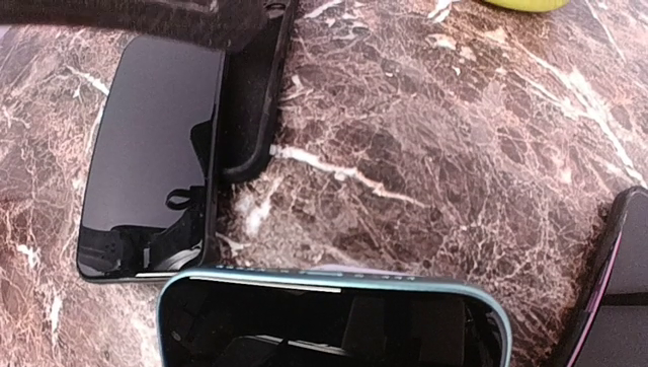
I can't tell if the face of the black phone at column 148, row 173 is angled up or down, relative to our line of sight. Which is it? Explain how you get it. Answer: Normal (right, down, forward): [-0.10, -0.40, -0.91]
Result: Up
